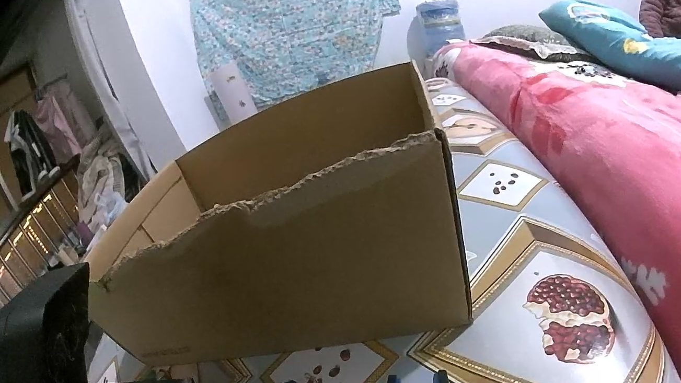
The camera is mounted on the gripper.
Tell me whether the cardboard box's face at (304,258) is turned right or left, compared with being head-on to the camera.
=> Left.
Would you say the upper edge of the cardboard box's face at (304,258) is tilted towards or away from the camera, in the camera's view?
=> Towards.
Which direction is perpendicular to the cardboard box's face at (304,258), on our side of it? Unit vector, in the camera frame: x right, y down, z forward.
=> [-0.12, 0.52, -0.84]
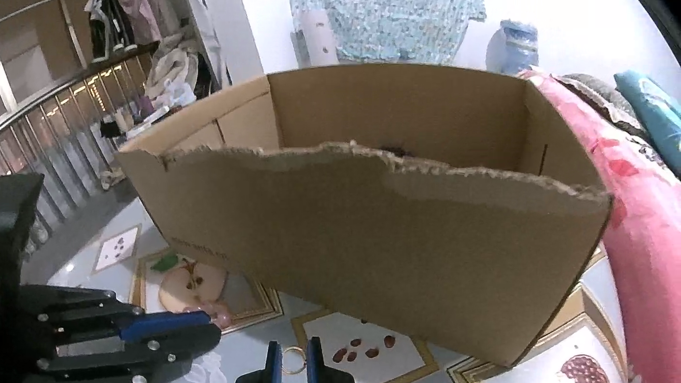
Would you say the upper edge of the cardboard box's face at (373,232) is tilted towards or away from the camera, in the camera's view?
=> Towards.
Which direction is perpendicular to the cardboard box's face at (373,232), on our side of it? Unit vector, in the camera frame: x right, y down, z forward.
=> [-0.42, 0.54, -0.73]
